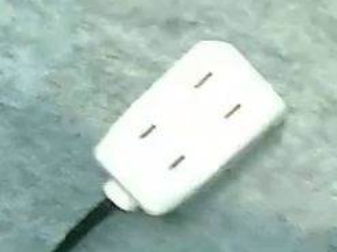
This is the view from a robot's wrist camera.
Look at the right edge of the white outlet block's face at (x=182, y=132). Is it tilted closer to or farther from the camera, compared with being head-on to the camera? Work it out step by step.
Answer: Normal (right, down, forward): (-0.28, 0.16, -0.95)
Result: Closer to the camera
